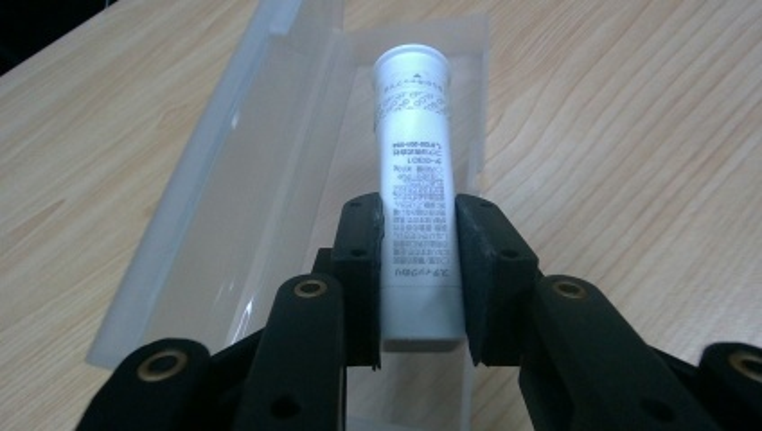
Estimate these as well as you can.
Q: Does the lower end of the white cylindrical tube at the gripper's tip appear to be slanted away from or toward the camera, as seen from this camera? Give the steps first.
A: Ends: lower column 425, row 351; upper column 409, row 44
Axis, upper to lower (right, down, forward): [0.01, 0.93, -0.36]
Result: Toward.
